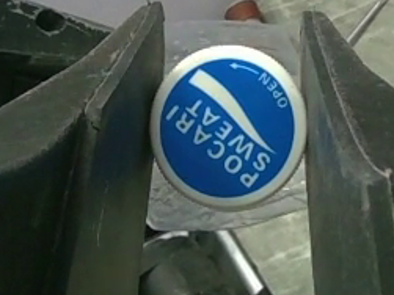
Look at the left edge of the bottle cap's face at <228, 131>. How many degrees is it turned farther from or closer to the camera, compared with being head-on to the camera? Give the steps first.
Normal (right, down, forward): x=-0.08, y=0.13, z=-0.99
Result: 2° farther
